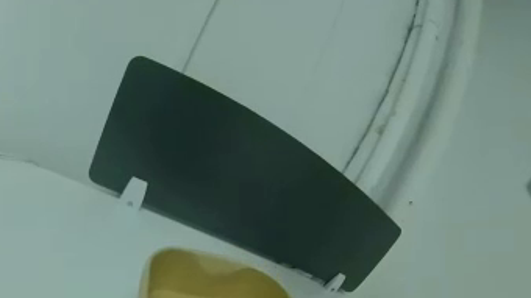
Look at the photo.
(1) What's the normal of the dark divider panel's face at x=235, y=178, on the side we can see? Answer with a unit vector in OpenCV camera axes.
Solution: x=0.42, y=0.20, z=-0.89
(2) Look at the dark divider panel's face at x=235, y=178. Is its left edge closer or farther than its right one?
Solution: Closer
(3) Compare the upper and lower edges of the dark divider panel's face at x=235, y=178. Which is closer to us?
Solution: Upper
